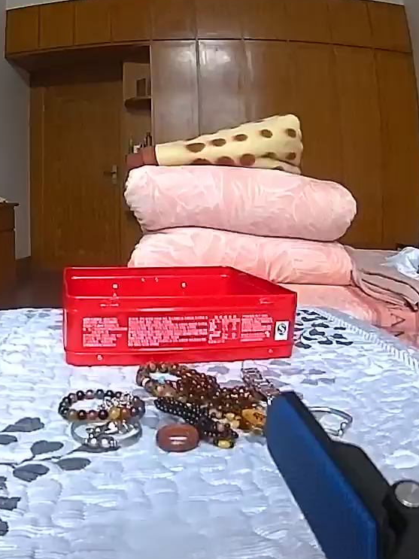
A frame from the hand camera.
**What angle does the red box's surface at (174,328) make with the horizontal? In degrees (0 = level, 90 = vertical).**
89 degrees

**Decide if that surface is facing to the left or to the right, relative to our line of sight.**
right

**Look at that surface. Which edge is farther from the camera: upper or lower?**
lower

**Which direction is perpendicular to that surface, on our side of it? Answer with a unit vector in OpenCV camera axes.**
[0.31, 0.15, -0.94]

